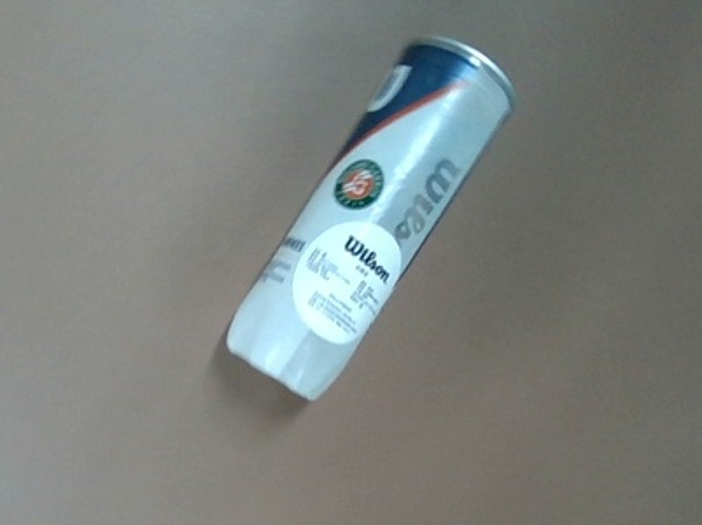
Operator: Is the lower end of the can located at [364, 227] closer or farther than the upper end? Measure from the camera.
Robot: closer
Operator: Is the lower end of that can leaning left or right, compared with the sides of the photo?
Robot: left
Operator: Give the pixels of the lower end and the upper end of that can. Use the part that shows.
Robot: [269, 376] and [476, 51]
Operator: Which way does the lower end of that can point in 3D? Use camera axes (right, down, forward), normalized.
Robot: (-0.53, 0.83, -0.19)
